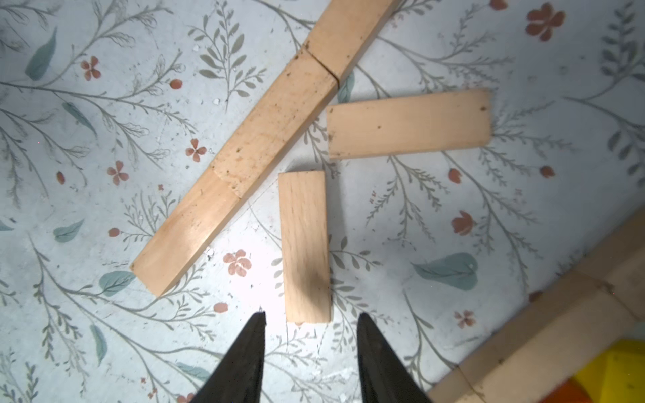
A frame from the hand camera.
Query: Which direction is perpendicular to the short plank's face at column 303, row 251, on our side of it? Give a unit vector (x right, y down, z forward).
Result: x=-0.05, y=0.05, z=-1.00
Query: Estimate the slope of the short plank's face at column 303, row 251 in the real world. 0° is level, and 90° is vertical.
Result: 2°
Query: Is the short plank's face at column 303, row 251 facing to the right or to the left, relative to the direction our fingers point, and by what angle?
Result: 6° left
